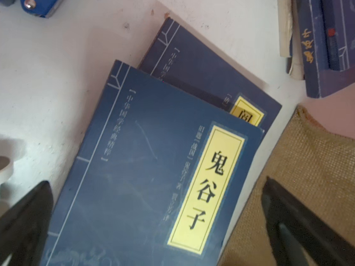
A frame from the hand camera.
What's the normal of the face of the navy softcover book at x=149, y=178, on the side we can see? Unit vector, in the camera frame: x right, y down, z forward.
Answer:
[0.33, 0.34, -0.88]
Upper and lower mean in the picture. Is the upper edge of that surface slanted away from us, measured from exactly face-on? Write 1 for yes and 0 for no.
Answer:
0
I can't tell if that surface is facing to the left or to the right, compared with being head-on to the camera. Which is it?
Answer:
right
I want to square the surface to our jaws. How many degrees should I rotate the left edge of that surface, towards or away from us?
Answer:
turn it away from us by 13°
